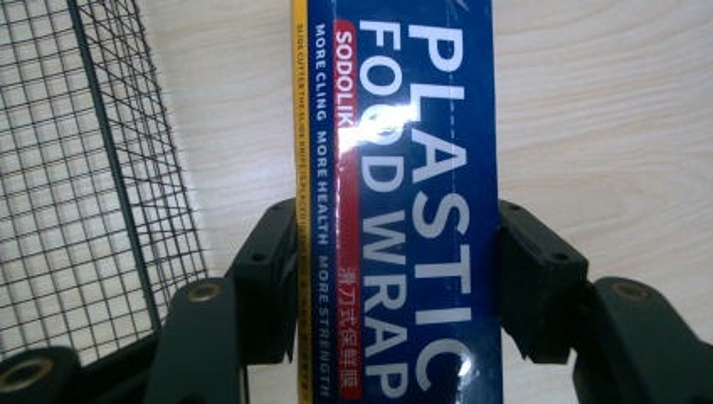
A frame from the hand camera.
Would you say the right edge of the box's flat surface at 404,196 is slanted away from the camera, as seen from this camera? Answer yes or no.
yes
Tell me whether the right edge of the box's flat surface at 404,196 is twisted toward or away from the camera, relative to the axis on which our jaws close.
away from the camera
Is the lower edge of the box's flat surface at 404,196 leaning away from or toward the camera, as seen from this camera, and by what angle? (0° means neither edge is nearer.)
toward the camera by 5°
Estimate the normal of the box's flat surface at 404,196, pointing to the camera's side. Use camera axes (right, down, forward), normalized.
x=0.14, y=-0.06, z=-0.99
